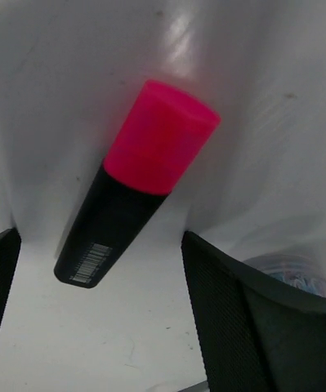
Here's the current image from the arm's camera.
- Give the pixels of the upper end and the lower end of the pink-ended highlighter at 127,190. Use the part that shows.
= 188,94 and 67,284
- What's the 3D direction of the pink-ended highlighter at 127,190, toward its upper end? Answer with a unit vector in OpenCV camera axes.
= x=0.50, y=-0.68, z=-0.54
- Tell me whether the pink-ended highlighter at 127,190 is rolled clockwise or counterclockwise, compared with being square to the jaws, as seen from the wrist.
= CW
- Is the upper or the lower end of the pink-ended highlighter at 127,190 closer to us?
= upper
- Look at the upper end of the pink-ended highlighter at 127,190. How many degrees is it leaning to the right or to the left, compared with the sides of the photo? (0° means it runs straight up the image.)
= 32° right
